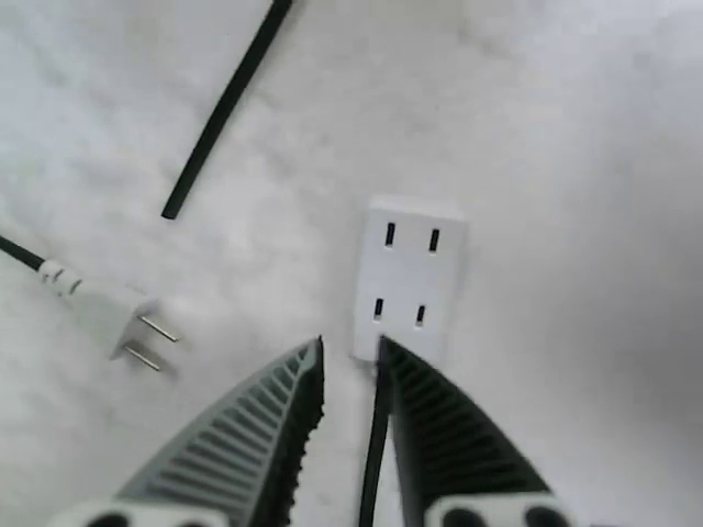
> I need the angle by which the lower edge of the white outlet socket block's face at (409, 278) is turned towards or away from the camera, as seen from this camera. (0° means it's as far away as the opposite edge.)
Away by 15°
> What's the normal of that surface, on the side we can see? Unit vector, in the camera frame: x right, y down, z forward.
(-0.12, 0.23, -0.96)
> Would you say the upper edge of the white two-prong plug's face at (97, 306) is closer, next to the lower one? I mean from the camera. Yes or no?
Yes
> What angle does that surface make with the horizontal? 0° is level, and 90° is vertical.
8°
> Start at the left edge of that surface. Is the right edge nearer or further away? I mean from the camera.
Nearer
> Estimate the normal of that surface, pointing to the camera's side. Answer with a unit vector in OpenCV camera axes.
(-0.11, 0.09, -0.99)
